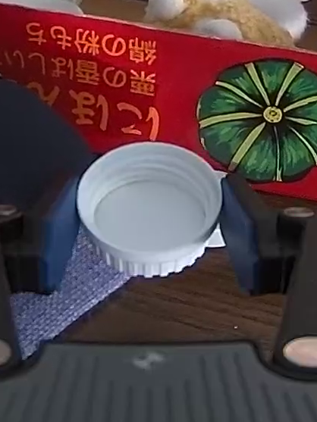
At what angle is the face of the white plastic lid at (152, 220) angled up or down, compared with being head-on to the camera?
Up by 44°

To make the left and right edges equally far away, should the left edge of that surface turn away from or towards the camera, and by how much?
Turn it away from the camera by 2°

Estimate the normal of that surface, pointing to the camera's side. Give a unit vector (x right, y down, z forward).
(0.03, -0.71, -0.71)

